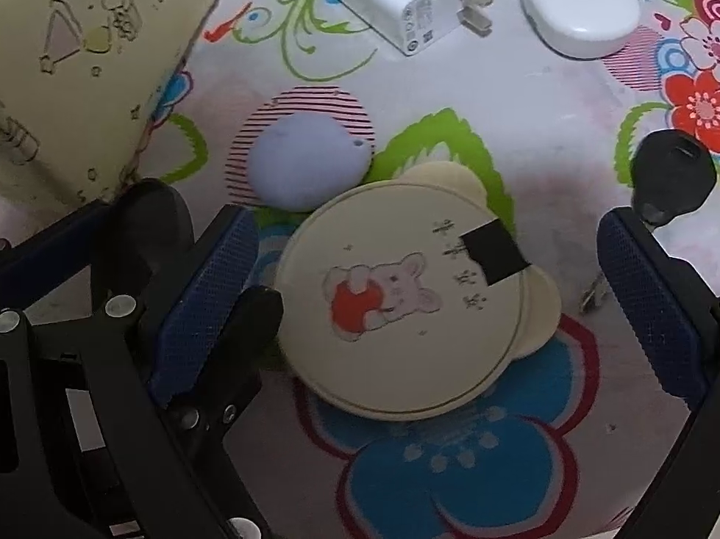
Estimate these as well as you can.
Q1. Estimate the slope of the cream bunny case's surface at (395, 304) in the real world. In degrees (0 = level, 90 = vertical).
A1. 1°

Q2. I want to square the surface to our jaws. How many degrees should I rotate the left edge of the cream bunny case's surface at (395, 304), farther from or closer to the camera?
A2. turn it closer to the camera by 5°

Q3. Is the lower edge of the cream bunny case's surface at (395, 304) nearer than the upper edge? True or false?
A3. true

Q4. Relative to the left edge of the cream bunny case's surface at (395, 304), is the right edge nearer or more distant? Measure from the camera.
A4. nearer

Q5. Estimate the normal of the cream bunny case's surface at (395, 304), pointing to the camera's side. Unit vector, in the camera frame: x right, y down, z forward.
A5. [-0.21, -0.28, -0.94]

